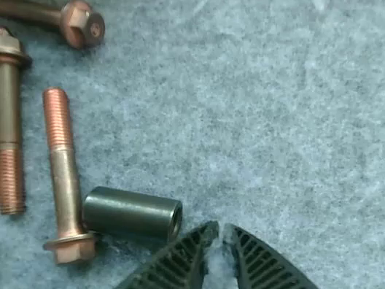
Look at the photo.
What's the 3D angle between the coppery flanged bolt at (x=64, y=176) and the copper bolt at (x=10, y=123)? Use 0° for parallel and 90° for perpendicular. 14 degrees
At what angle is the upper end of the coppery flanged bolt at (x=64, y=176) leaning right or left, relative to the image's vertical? left by 6 degrees
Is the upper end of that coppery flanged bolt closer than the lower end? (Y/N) N
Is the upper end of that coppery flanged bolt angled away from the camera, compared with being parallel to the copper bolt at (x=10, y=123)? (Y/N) Y
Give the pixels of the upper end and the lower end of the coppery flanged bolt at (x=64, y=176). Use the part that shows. (x=55, y=87) and (x=73, y=263)
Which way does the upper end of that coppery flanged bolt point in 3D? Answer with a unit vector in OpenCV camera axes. x=-0.18, y=-0.93, z=0.33
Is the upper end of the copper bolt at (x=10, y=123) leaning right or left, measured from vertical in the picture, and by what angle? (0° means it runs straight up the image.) 0 degrees
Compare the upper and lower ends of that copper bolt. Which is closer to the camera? the lower end
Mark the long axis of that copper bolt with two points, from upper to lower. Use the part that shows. (x=12, y=28) and (x=11, y=214)
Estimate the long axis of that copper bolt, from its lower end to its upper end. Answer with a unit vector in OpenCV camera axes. x=-0.03, y=-0.99, z=0.14
